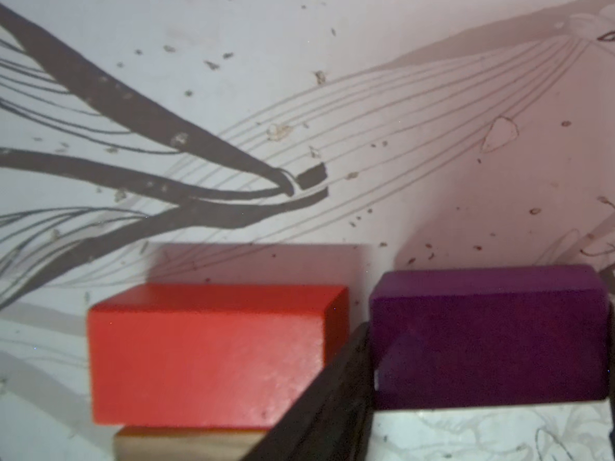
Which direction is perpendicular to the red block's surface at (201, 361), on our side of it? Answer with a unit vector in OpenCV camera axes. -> x=-0.46, y=0.25, z=-0.85
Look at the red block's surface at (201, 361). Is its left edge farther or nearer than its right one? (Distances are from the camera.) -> Farther.
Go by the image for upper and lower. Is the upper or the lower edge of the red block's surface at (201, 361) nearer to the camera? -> The upper edge.
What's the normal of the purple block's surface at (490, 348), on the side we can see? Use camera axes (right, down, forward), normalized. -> x=-0.43, y=0.24, z=-0.87
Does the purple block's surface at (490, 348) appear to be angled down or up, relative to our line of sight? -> Down.
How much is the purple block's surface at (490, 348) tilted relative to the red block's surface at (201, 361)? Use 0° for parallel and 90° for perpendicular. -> 2 degrees.
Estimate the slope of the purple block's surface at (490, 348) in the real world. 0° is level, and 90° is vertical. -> 2 degrees.
